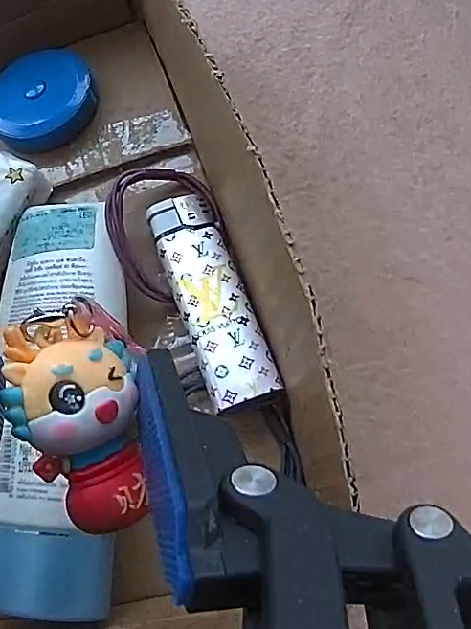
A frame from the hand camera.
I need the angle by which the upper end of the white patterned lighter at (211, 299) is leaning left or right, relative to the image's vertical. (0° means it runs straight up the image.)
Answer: 22 degrees left
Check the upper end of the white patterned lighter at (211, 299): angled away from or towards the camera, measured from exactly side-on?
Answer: away
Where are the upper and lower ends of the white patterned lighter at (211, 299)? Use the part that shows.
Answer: (169, 197) and (251, 402)
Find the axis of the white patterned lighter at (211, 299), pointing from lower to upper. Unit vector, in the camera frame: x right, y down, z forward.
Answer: (-0.36, -0.85, 0.39)
